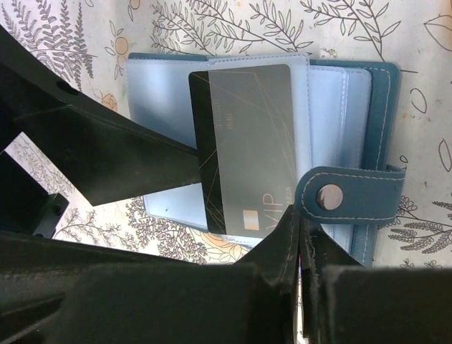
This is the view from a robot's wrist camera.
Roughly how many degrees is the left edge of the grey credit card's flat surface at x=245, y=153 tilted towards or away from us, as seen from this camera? away by 29°
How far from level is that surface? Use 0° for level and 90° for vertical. 10°
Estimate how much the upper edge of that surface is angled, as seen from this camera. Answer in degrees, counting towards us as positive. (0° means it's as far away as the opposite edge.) 14
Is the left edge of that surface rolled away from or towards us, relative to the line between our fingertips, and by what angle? away by 18°
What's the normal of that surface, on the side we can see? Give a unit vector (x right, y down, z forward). x=-0.52, y=0.27, z=-0.81
